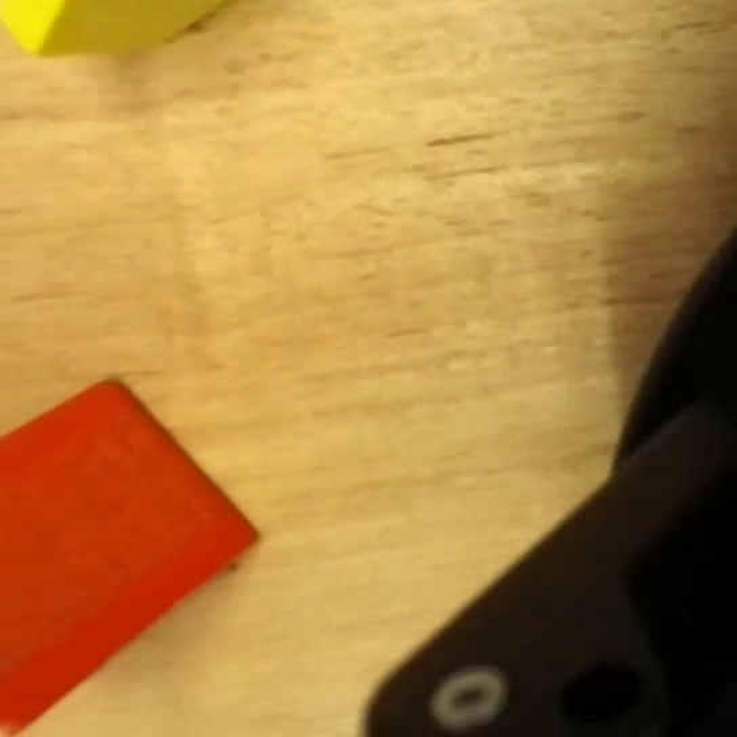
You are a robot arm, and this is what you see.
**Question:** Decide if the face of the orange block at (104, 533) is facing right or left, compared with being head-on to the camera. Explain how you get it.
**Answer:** Normal (right, down, forward): (0.49, -0.36, -0.80)
Result: right

